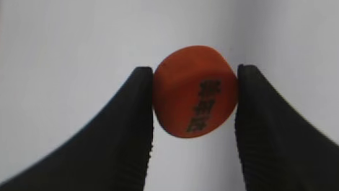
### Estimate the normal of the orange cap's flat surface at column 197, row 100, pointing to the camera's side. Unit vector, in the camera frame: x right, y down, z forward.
[0.17, 0.61, -0.77]

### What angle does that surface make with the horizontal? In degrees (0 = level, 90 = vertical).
28 degrees

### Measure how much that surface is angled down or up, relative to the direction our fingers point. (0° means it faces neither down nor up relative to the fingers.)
down by 3 degrees

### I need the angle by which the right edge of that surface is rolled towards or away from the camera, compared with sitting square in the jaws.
away from the camera by 12 degrees

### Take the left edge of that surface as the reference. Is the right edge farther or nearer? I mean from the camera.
farther

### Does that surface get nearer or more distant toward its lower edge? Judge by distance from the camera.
more distant

